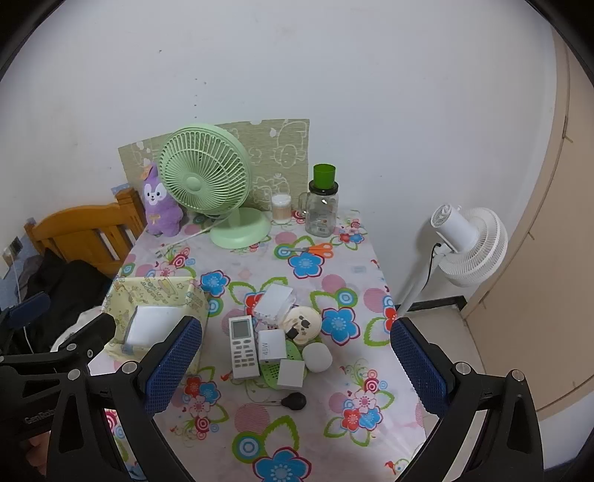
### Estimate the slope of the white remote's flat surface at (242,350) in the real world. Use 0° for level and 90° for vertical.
1°.

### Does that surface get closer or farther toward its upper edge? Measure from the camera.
Farther.

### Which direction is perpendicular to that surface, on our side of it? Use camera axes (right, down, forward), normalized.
x=0.01, y=-0.76, z=-0.65

